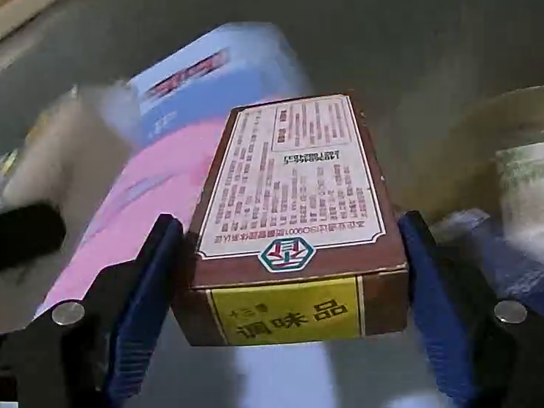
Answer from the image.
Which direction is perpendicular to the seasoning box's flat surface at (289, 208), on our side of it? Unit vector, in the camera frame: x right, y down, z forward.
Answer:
[-0.15, -0.79, -0.59]
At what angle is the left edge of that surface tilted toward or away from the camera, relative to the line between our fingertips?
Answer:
away by 8°
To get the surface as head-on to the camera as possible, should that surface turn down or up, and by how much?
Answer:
turn it down by 53°
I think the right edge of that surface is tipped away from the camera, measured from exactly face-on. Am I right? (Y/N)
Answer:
N
